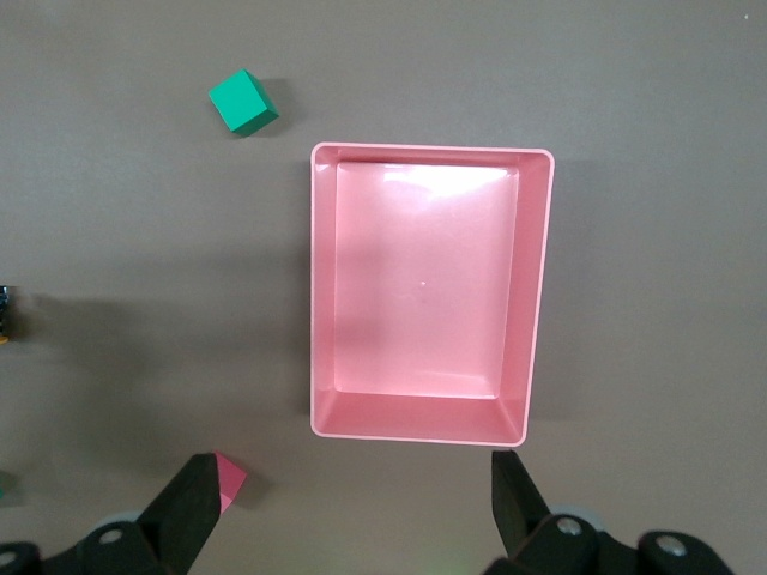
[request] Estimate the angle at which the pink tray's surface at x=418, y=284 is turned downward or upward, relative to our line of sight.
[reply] Downward by 12 deg
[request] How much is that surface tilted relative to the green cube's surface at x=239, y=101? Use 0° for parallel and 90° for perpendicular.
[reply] 3 deg
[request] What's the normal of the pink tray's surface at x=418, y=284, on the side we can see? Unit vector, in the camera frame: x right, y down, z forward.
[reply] (-0.07, 0.21, -0.98)
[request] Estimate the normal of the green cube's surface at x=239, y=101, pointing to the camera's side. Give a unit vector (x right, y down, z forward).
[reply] (-0.02, 0.21, -0.98)
